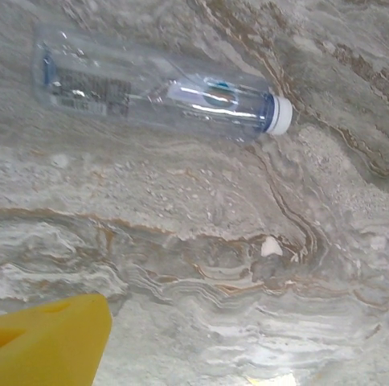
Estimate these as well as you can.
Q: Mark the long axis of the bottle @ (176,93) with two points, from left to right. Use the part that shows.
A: (32,60) and (291,120)
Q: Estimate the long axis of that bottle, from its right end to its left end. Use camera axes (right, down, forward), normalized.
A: (-0.95, -0.08, -0.32)
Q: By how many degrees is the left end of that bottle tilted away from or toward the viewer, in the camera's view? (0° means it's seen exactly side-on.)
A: 15 degrees toward the viewer
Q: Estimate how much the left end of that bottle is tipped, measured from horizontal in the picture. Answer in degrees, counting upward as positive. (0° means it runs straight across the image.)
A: 13
